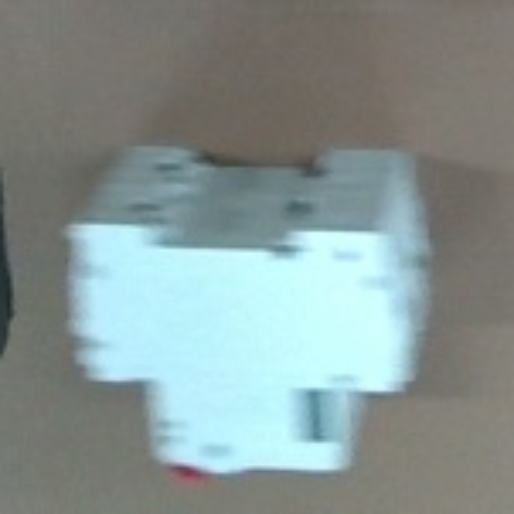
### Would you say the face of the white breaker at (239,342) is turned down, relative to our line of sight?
Yep

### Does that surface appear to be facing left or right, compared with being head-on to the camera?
Left

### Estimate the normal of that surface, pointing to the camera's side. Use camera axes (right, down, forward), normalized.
x=-0.24, y=0.56, z=-0.79

